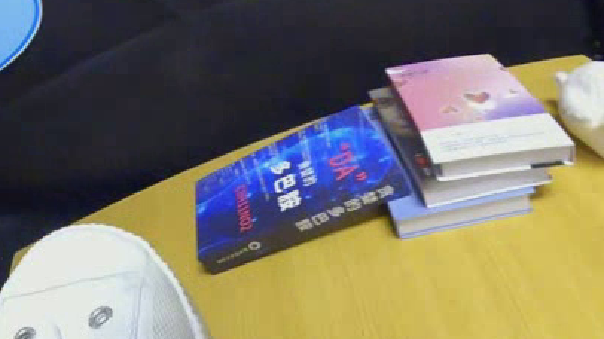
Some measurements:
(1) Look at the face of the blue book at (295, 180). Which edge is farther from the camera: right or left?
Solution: Left
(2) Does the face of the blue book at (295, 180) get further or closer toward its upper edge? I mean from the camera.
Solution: Further
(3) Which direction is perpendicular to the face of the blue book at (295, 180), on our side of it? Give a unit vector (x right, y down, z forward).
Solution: (-0.45, -0.68, -0.59)
